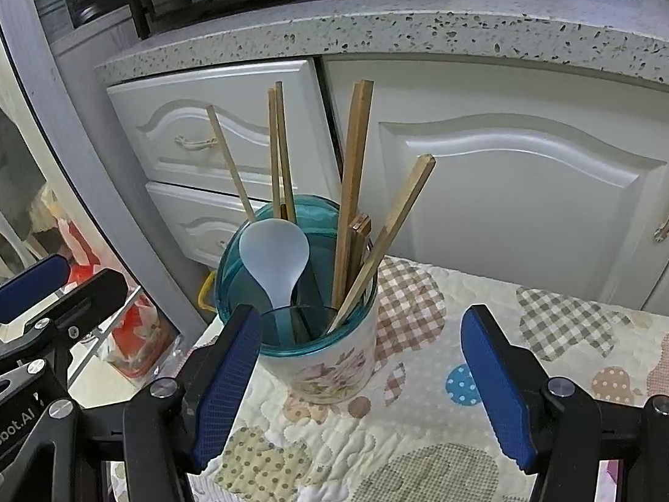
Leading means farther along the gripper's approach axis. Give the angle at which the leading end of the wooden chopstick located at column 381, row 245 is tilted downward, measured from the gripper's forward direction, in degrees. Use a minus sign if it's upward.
59
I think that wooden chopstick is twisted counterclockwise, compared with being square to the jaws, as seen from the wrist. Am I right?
no
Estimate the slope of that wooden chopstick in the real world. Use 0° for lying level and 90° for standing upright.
64°
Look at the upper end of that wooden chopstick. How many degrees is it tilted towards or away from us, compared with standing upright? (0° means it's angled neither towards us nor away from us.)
9° towards
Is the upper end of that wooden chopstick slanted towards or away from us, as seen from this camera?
towards
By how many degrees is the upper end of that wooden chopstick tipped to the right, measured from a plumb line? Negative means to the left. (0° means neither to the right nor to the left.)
25
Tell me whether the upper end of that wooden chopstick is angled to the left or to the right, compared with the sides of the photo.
right
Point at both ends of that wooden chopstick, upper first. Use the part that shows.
column 430, row 154 and column 330, row 335
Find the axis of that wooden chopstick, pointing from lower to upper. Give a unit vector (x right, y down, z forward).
x=0.25, y=-0.60, z=-0.76
